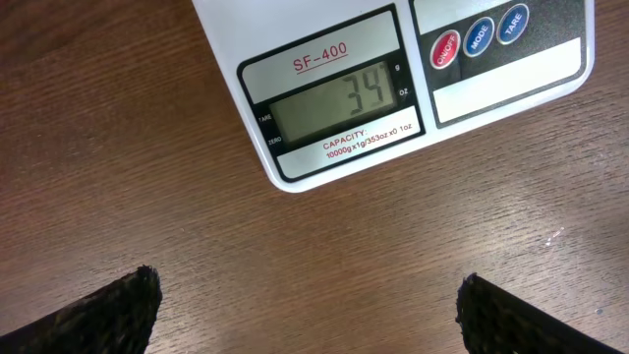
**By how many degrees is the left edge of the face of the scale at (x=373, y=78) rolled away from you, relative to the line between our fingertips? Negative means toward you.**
-4

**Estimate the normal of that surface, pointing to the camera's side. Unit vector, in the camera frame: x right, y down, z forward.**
[0.06, 0.34, -0.94]

